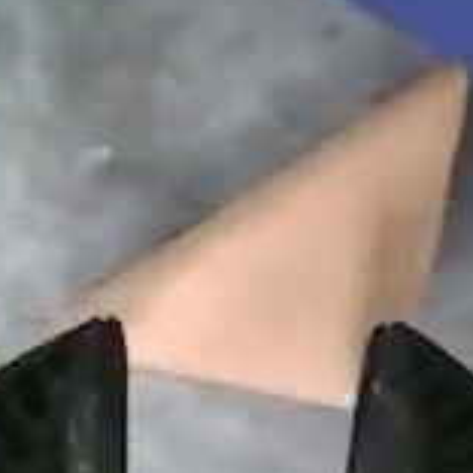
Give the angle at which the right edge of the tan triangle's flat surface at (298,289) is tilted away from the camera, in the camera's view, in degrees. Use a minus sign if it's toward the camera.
-5
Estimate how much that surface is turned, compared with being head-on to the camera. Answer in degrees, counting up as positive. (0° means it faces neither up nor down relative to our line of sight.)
-30
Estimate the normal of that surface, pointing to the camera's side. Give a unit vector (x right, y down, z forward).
(-0.11, 0.47, -0.88)
